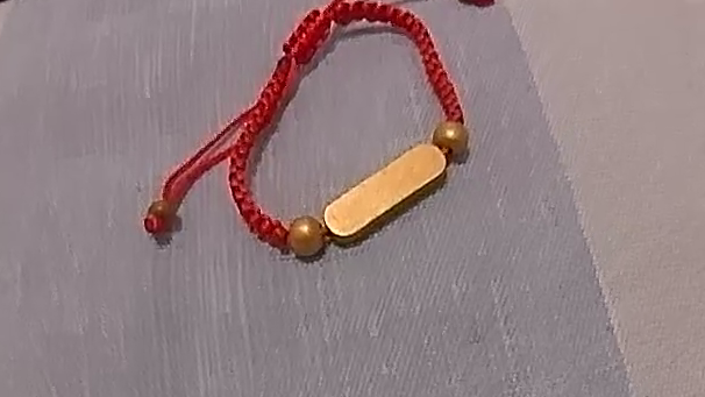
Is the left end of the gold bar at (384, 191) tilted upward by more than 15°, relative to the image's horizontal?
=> No
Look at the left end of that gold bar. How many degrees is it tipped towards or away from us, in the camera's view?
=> Towards us by 17°
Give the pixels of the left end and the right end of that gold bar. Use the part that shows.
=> (327, 230) and (443, 152)
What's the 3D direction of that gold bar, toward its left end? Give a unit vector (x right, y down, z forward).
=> [-0.80, 0.54, -0.24]
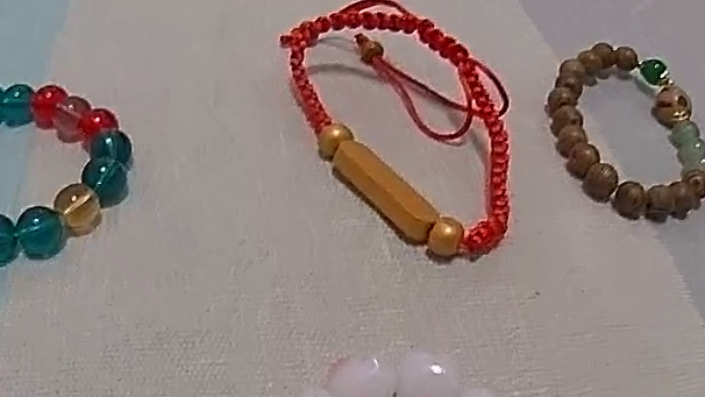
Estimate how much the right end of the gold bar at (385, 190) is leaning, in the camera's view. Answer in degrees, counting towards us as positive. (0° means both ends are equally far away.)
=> 29
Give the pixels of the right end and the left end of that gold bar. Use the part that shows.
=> (431, 234) and (338, 148)
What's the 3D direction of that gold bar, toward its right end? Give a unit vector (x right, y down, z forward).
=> [0.62, 0.60, -0.50]
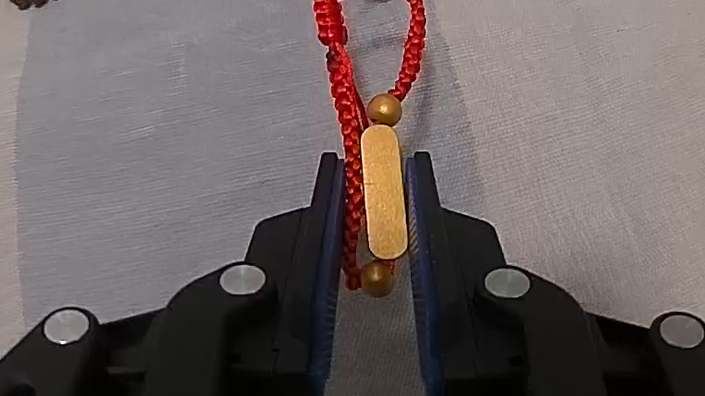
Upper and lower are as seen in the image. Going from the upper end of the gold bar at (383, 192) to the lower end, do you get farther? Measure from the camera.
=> No
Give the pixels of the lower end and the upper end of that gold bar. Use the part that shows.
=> (387, 260) and (379, 123)
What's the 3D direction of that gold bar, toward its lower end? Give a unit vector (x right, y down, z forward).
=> [0.03, 0.94, -0.35]
